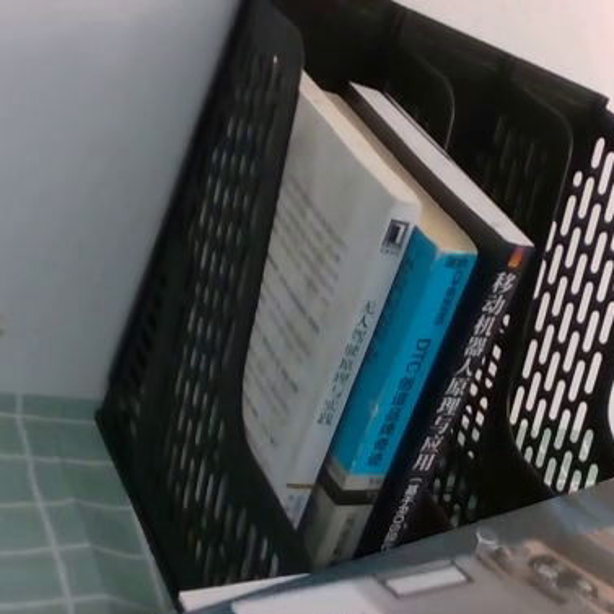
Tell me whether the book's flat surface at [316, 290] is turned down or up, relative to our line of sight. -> Up.
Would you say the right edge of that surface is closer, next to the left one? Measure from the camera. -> Yes.
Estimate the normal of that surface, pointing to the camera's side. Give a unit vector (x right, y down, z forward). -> [-0.89, -0.14, -0.43]
